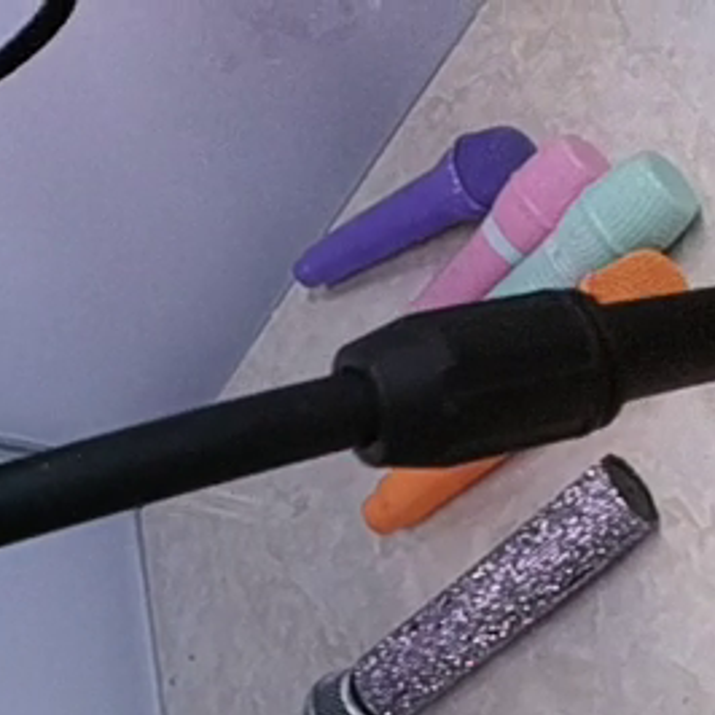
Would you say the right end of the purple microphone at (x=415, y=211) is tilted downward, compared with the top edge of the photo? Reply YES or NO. NO
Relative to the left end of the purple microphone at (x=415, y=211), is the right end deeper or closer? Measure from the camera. Closer
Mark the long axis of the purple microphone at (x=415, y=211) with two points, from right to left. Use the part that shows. (x=532, y=142) and (x=299, y=283)
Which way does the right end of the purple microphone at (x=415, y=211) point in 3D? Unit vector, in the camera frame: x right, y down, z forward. x=0.49, y=-0.21, z=-0.84
